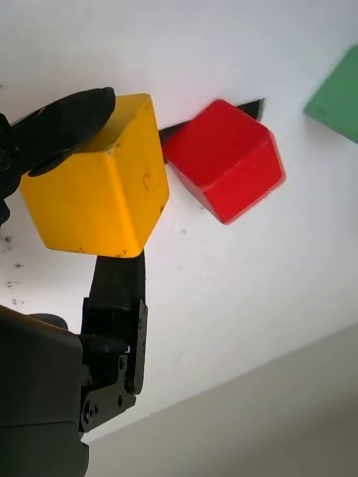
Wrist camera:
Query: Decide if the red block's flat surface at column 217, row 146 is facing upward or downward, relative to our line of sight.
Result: Up
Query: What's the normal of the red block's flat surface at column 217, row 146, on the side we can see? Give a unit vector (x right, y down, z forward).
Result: (-0.34, -0.40, -0.85)
